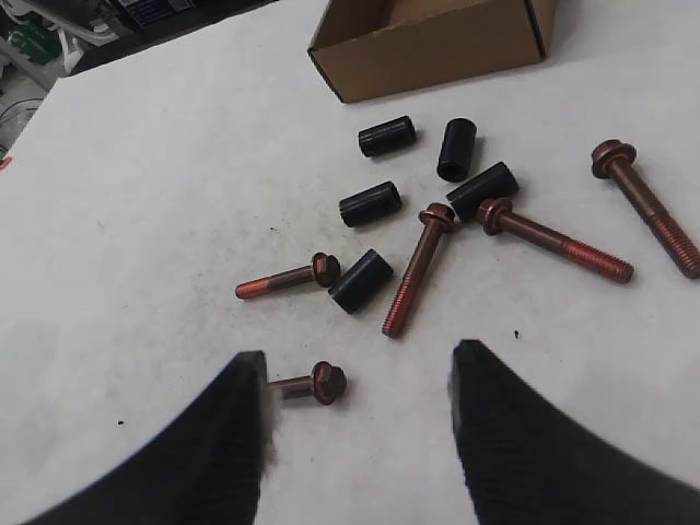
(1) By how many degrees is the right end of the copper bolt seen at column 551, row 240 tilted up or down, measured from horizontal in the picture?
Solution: 24 degrees down
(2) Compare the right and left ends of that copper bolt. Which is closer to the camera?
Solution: right
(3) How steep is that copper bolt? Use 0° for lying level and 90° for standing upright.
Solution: 1 degree
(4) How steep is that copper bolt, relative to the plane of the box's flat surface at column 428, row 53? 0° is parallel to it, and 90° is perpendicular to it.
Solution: 31 degrees
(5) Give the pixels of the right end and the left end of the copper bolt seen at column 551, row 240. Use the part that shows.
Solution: column 631, row 276 and column 479, row 208
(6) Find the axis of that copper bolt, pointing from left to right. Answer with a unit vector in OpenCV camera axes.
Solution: x=0.61, y=0.42, z=-0.68
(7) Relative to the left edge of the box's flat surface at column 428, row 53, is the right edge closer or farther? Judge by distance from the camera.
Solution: closer
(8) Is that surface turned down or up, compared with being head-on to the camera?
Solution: down
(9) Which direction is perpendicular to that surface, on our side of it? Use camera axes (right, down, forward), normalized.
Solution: x=-0.25, y=0.84, z=-0.48
